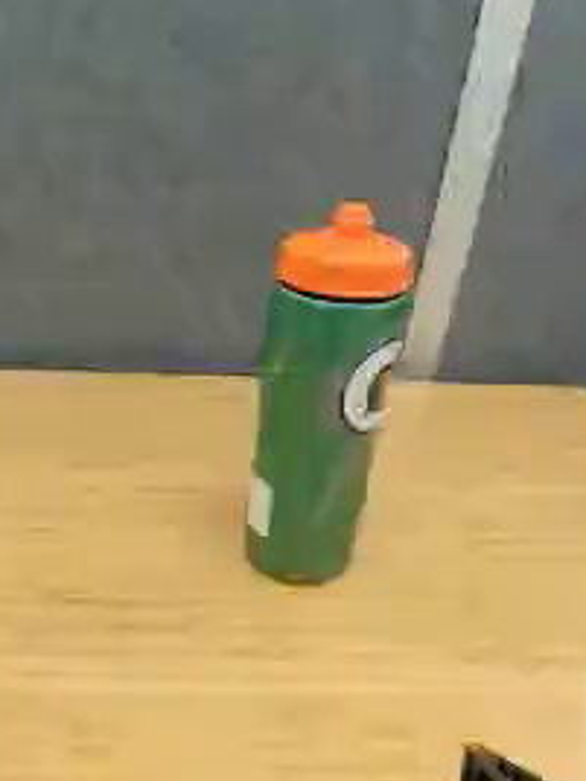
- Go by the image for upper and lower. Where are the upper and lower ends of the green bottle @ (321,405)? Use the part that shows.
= (360,202) and (287,581)
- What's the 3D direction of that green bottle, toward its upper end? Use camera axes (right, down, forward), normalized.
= (0.14, -0.92, -0.36)
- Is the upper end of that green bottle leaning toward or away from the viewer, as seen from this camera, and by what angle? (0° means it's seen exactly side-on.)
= Toward by 23 deg
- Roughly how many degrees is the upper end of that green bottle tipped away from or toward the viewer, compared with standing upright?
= Away by 3 deg
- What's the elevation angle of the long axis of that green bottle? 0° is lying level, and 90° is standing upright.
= 87 deg
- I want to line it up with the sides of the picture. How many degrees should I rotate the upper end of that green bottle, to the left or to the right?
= Turn it left by 11 deg
